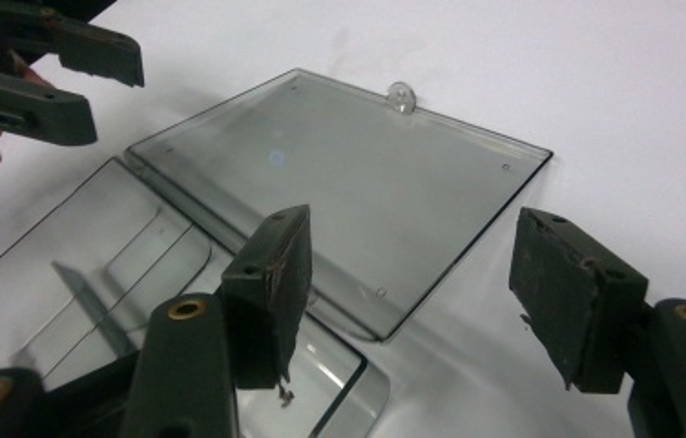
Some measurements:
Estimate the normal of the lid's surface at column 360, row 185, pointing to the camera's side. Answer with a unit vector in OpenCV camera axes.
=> x=-0.33, y=-0.52, z=-0.79
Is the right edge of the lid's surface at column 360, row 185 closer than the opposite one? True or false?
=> True
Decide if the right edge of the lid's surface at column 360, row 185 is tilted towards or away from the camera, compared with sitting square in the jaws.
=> Towards the camera
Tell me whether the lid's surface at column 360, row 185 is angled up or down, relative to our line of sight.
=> Up
